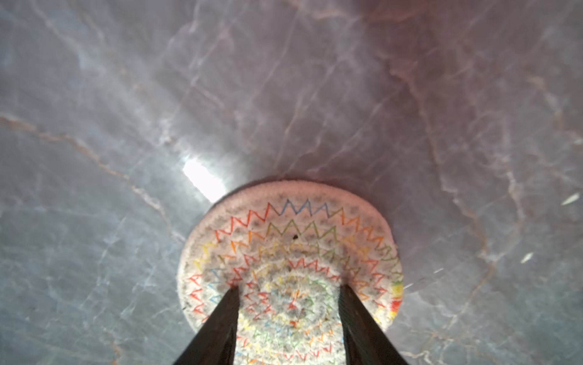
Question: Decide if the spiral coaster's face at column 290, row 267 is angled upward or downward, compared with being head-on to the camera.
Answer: down

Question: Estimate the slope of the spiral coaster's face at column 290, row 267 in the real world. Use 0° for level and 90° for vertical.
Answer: 2°

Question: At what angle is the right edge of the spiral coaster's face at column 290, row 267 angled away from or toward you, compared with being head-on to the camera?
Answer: 0°

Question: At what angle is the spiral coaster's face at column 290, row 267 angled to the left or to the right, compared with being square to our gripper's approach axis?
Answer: 0°

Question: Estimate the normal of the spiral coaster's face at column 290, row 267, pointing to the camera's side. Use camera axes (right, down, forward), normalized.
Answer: x=0.01, y=0.32, z=-0.95

